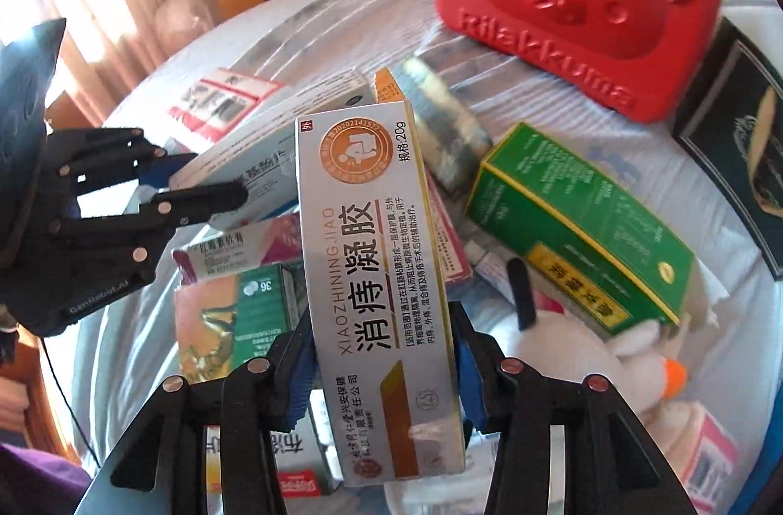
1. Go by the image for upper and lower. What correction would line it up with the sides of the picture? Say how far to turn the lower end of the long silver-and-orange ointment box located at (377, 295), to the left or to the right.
Turn it left by 7°.
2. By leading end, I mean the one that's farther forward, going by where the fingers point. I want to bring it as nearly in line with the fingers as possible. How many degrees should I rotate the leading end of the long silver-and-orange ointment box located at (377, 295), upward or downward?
Turn it down by 62°.
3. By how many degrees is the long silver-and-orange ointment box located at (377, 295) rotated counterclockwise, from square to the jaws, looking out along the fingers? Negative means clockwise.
9
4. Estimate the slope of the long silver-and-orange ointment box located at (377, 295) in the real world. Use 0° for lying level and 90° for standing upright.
14°.
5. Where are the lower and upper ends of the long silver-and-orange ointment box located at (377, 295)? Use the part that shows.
(404, 482) and (355, 105)
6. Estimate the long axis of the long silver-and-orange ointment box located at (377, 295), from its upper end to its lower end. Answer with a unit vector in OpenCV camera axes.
x=0.13, y=0.98, z=-0.12
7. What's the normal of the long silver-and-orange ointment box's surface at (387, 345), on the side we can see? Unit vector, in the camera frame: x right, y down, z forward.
x=0.08, y=-0.16, z=-0.98
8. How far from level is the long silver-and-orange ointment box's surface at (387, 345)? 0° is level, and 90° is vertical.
14°.
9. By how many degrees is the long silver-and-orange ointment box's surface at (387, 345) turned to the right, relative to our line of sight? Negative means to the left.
4
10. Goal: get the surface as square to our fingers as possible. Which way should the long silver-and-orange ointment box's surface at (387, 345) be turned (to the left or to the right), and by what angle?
Turn it left by 4°.
